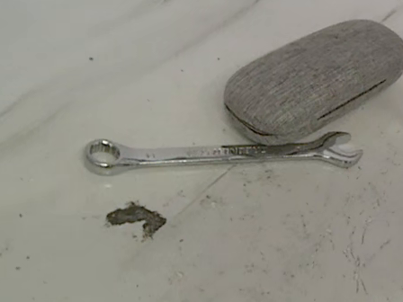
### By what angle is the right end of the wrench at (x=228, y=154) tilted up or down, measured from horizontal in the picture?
3° up

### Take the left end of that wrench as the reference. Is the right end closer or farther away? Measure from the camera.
Farther away

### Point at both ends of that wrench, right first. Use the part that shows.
(x=361, y=147) and (x=84, y=160)

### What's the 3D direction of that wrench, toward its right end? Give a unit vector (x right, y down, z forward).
x=0.98, y=-0.06, z=0.16

